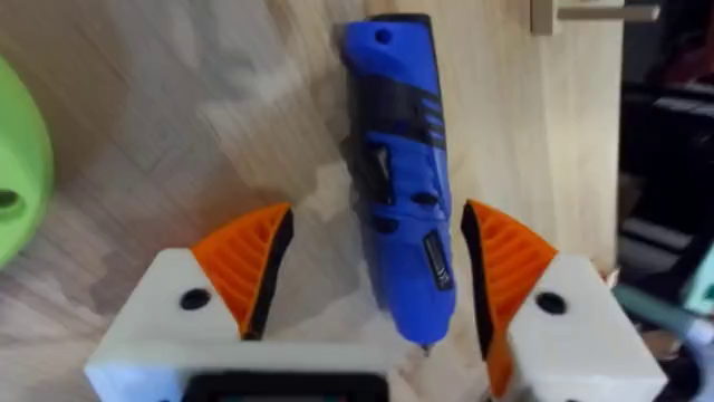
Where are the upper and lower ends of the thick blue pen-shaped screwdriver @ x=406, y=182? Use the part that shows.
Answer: x=388, y=14 and x=425, y=348
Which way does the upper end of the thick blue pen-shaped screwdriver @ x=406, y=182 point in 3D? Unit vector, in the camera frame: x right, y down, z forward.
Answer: [-0.15, -0.88, -0.45]
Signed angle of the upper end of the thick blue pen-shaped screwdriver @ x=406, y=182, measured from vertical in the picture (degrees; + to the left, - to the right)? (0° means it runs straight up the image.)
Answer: 6
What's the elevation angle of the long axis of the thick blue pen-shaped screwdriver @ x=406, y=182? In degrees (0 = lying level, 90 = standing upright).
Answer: 5°
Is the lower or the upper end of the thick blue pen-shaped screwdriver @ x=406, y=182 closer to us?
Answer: Upper
